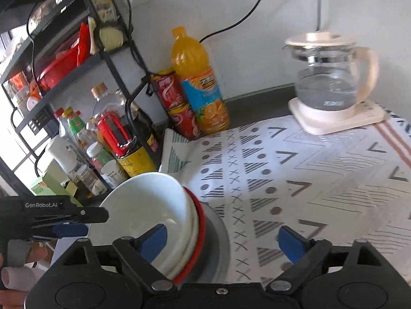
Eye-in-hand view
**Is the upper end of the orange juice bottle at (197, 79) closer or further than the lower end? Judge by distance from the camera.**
closer

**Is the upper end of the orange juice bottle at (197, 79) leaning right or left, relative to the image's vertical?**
left

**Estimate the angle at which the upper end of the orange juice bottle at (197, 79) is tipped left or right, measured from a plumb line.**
1 degree right

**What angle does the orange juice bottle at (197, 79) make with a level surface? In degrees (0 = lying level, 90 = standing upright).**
84 degrees

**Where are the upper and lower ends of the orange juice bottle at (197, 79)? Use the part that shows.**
(177, 27) and (218, 132)

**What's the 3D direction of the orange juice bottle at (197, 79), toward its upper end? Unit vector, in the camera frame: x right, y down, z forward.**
[-0.35, -0.79, -0.51]

